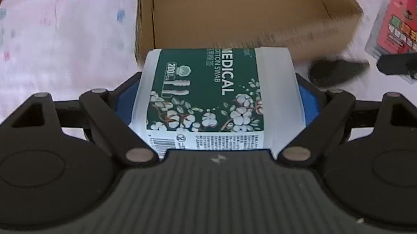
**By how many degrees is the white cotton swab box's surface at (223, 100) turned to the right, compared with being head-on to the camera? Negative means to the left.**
0

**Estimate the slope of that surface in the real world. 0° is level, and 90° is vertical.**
10 degrees

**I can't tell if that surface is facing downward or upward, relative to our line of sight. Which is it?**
up

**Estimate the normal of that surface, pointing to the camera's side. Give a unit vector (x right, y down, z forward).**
[-0.04, -0.50, -0.87]

